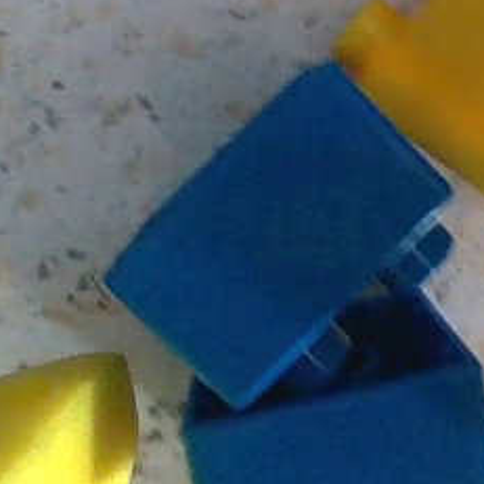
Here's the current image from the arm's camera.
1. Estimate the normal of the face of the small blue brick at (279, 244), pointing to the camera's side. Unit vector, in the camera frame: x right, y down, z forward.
(-0.03, 0.19, -0.98)
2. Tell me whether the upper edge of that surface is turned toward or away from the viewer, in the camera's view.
toward the viewer
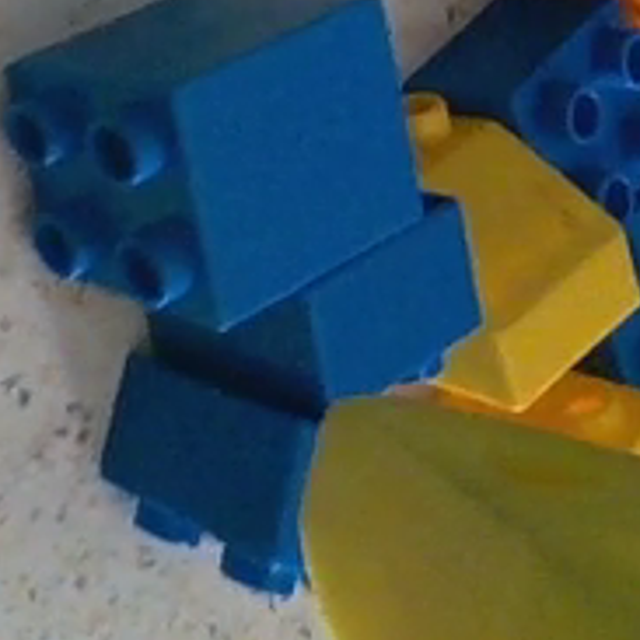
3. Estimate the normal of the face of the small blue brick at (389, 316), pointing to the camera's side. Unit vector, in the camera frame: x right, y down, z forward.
(0.75, 0.20, -0.63)
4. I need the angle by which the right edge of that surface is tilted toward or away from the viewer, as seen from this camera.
52° away from the viewer
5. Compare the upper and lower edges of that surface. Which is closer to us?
the upper edge
